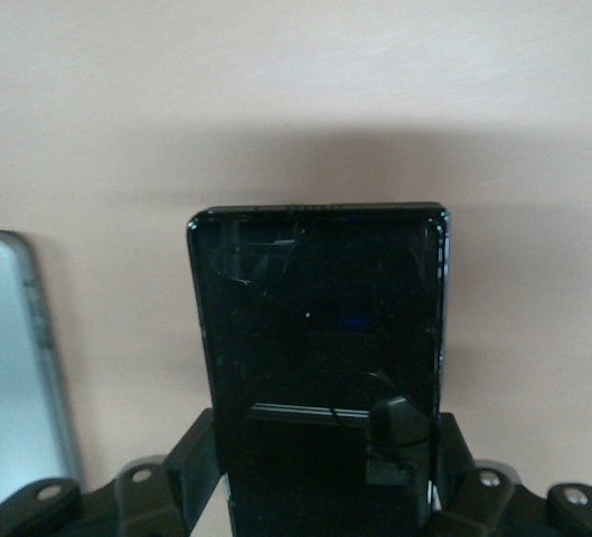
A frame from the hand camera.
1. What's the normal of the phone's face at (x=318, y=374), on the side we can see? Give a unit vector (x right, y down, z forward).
x=-0.20, y=0.31, z=-0.93
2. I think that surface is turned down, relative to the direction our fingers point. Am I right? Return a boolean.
true
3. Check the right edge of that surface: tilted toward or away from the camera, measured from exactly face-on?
toward
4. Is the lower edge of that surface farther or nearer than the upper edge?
farther
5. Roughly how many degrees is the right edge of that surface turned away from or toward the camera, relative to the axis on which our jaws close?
toward by 4°
